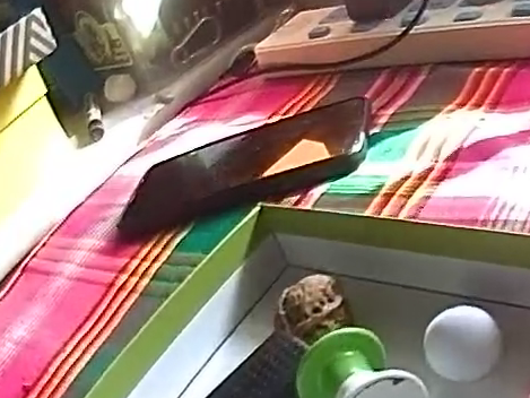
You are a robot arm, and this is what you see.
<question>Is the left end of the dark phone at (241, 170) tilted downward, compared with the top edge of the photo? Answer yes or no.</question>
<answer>yes</answer>
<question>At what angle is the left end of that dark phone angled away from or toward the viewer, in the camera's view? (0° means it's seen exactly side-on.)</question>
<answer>away from the viewer by 21°</answer>
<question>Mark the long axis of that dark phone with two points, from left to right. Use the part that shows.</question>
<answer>(110, 219) and (376, 127)</answer>
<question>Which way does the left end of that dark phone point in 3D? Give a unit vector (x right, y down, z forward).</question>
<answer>(-0.90, 0.28, 0.32)</answer>
